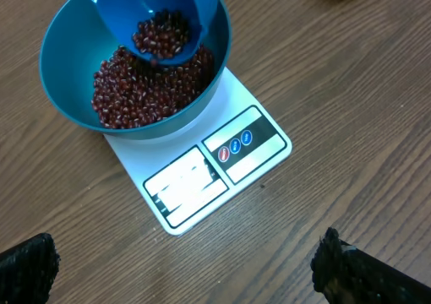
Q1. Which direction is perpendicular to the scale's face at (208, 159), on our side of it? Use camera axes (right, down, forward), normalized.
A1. (-0.01, -0.26, -0.97)

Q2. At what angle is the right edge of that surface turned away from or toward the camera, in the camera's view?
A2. toward the camera by 2 degrees

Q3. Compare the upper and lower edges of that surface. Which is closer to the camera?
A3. the lower edge

